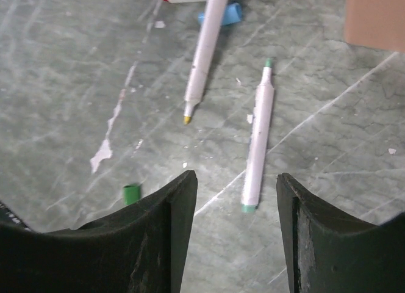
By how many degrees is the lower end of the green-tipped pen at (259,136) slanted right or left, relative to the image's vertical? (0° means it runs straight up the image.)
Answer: left by 7°
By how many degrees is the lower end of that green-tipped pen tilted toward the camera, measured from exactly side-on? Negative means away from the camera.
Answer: -7
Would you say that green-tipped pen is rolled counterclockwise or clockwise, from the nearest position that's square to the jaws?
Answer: clockwise
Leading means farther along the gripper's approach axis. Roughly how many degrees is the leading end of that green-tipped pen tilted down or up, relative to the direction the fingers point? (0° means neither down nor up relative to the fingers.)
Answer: up by 49°
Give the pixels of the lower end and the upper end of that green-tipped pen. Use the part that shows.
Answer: (249,212) and (269,58)
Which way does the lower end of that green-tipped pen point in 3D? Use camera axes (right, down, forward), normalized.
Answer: [-0.09, 0.98, 0.18]
